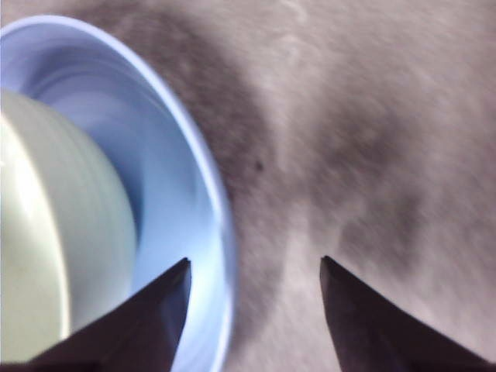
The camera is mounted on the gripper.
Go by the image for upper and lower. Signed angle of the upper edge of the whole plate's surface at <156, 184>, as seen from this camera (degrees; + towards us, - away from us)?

8

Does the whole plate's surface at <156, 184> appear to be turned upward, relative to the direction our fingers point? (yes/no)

Yes

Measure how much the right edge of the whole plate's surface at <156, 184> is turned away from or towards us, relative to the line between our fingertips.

27 deg towards

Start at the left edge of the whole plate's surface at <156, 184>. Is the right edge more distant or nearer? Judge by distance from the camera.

Nearer

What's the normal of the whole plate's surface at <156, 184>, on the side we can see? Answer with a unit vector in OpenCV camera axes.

x=-0.46, y=0.11, z=-0.88

